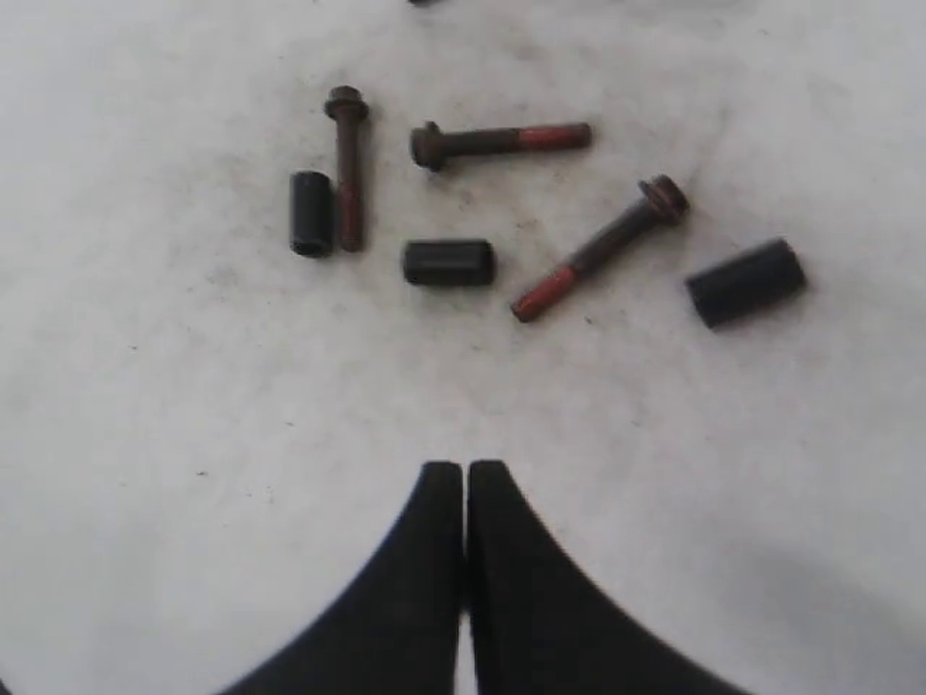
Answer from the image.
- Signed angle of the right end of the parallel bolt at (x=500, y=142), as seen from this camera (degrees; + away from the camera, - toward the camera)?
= -14
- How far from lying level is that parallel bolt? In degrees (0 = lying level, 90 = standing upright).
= 5 degrees.
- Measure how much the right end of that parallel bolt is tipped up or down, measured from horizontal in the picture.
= Up by 4 degrees.
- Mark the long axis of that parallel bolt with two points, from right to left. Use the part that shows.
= (x=591, y=135) and (x=410, y=148)
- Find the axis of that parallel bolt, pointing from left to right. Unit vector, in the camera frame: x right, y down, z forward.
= x=0.96, y=0.02, z=-0.30
